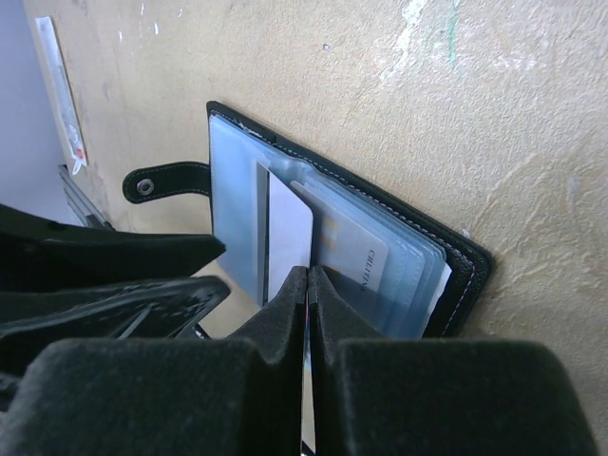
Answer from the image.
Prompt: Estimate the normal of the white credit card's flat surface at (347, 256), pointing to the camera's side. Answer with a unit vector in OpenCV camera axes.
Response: (-0.78, 0.24, -0.58)

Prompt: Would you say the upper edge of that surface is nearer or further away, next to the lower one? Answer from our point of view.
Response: Nearer.

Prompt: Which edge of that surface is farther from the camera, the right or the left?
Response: Left.

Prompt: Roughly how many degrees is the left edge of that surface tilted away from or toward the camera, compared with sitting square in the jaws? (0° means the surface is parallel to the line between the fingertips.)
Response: 50 degrees away.

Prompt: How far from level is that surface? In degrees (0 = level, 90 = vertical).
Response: 2 degrees.

